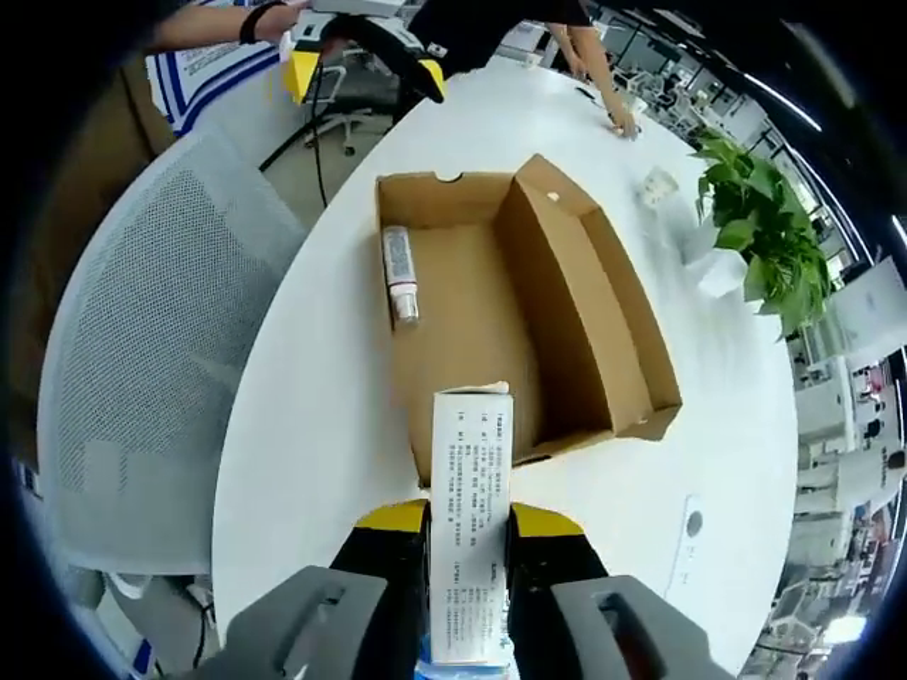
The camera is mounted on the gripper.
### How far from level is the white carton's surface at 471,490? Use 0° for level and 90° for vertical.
8°

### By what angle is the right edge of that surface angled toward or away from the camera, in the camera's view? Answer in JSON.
{"direction": "away", "degrees": 4}

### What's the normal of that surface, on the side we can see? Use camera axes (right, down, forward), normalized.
[0.02, -0.37, -0.93]

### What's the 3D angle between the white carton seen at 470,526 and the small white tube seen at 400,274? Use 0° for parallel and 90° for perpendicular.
16°

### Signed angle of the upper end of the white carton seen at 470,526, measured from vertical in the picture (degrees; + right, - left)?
2

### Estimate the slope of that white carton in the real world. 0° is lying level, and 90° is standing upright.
2°

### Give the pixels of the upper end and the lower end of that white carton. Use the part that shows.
473,382 and 466,665

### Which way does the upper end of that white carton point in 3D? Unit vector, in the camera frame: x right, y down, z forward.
[0.04, -0.93, 0.36]

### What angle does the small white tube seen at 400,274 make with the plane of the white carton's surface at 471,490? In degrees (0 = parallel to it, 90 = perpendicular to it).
4°

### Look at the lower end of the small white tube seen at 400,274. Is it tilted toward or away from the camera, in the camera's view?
toward

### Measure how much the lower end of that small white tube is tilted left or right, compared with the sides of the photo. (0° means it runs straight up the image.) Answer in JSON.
{"direction": "right", "degrees": 10}

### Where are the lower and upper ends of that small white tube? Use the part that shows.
408,323 and 392,225

